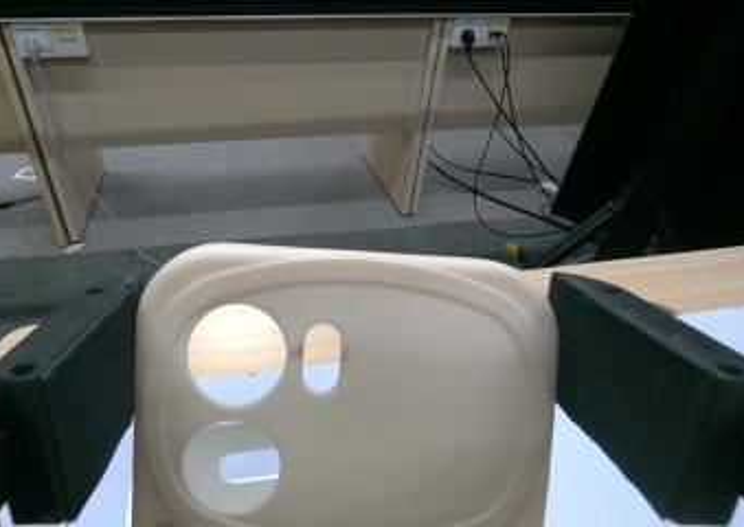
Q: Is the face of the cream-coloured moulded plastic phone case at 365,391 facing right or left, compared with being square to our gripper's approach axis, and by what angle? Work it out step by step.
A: Normal (right, down, forward): [0.15, 0.07, -0.99]
Fingers: [-0.13, -0.30, 0.94]
Result: Right by 1°
